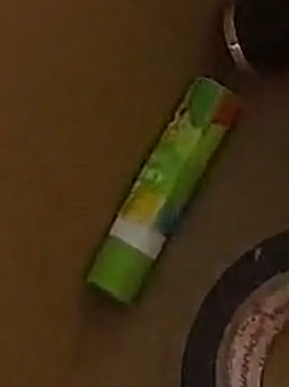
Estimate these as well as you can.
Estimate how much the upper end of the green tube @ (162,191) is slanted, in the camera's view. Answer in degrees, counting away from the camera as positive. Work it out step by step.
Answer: Ends: upper (224,86); lower (104,298)
Axis, lower to upper (right, down, forward): (0.51, -0.85, 0.10)
Result: 6
